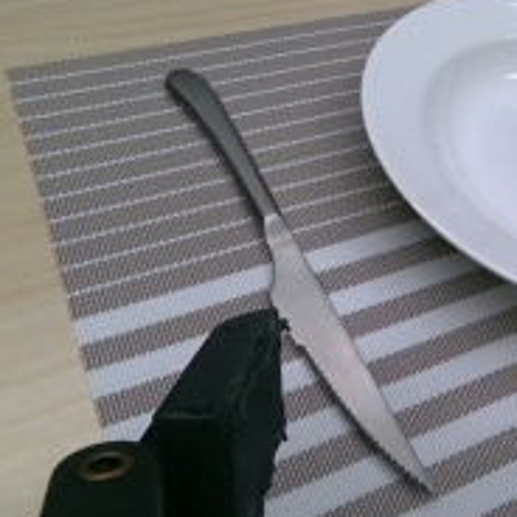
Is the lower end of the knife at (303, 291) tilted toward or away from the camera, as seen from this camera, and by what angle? 35° toward the camera
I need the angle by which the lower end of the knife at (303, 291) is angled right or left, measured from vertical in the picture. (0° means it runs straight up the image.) 27° right
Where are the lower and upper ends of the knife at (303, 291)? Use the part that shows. (411, 501) and (188, 63)
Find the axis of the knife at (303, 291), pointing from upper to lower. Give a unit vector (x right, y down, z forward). [0.35, 0.75, -0.56]
